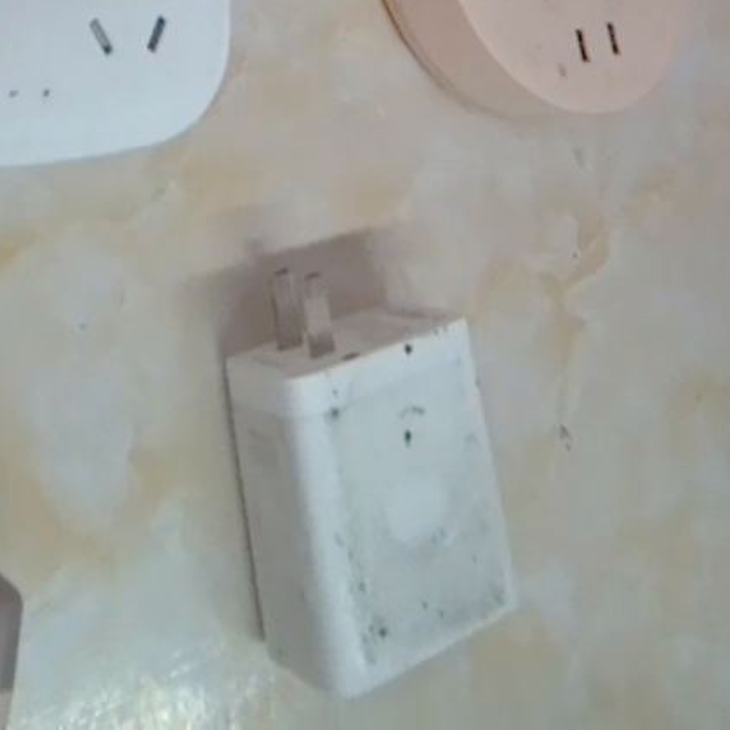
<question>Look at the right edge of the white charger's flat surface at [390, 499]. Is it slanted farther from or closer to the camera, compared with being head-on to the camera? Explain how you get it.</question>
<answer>Normal (right, down, forward): [0.60, 0.10, -0.79]
Result: farther</answer>
